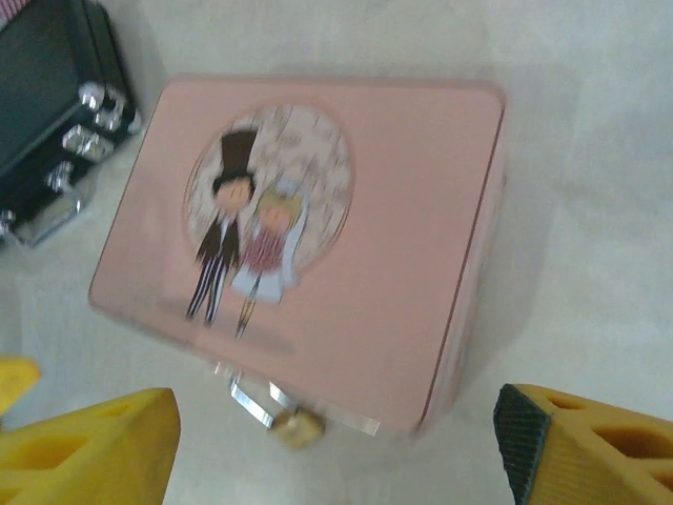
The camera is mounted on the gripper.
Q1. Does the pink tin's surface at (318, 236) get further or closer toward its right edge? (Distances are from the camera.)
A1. Closer.

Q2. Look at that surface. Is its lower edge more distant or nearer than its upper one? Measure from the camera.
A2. Nearer.

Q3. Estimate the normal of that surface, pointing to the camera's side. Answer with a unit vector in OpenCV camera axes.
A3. x=-0.39, y=-0.21, z=-0.90

